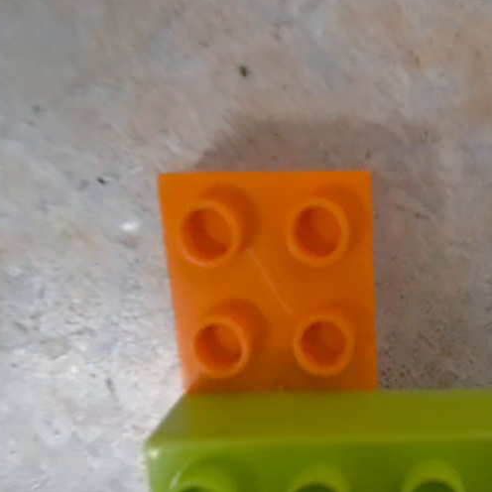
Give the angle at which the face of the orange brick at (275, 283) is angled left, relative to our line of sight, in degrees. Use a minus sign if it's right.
7
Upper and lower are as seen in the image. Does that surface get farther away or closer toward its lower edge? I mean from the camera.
farther away
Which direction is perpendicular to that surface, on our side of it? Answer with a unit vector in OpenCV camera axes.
(-0.17, 0.11, -0.98)
